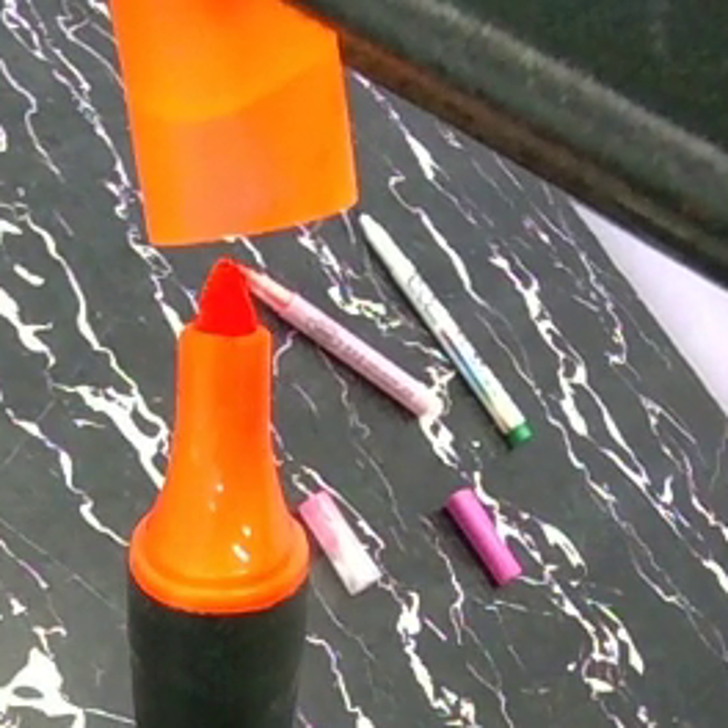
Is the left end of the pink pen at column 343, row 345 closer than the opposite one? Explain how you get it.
Ends: left column 244, row 274; right column 440, row 414
Axis, right to left (right, down, forward): [-0.80, -0.56, -0.21]
Result: Yes.
